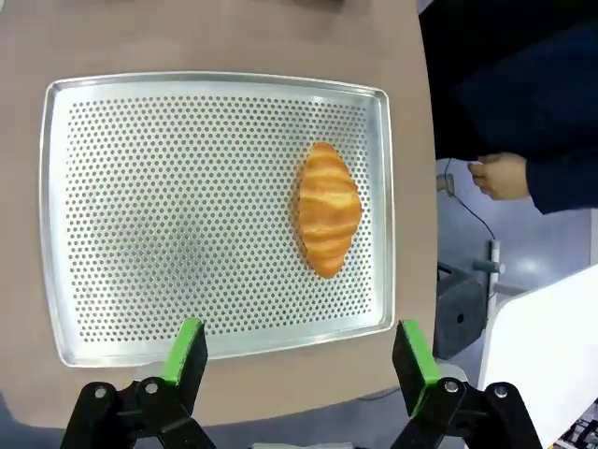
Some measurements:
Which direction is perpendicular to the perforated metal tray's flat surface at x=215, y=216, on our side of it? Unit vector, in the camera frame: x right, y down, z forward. [0.33, 0.03, -0.94]
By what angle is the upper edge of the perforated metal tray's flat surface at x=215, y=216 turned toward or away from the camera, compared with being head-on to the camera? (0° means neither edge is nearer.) 0°.
